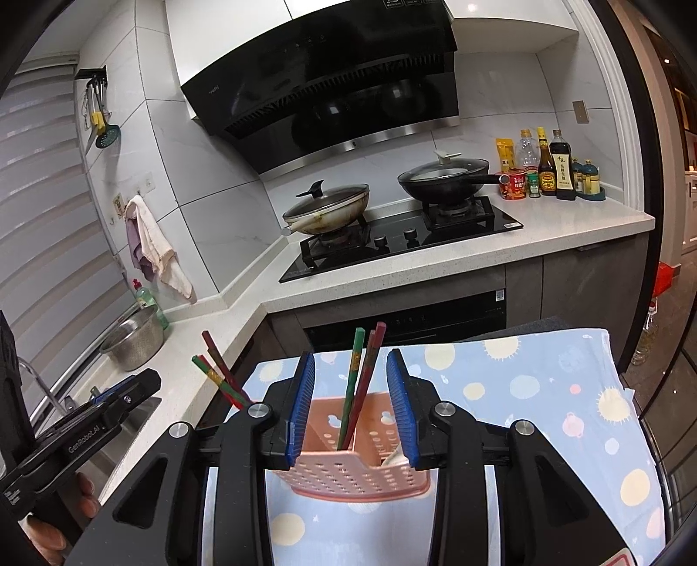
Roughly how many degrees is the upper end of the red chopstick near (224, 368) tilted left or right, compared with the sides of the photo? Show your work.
Ends: upper (202, 331); lower (247, 404)
Result: 32 degrees left

